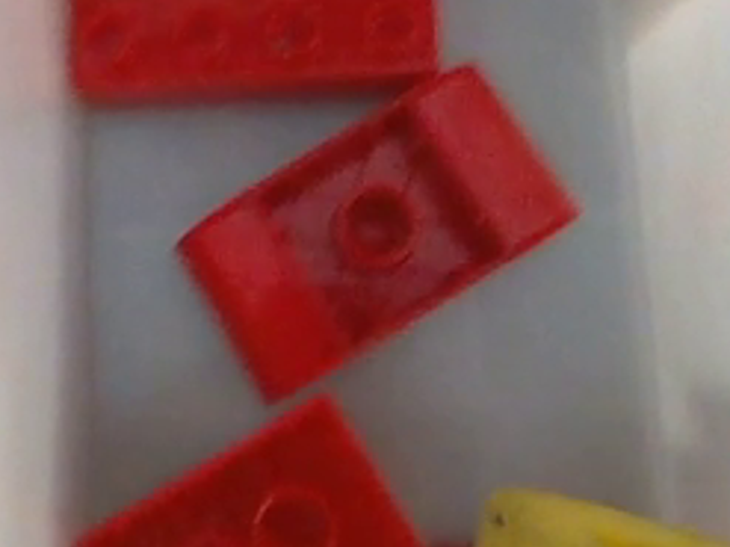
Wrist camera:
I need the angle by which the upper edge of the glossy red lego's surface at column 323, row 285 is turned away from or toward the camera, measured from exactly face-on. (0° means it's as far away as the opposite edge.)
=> Away by 1 deg
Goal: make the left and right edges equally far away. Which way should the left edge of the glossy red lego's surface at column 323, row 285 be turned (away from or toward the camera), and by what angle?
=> Turn it away from the camera by 3 deg
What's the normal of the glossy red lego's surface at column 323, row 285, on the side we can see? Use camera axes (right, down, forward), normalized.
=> (0.09, -0.03, -1.00)
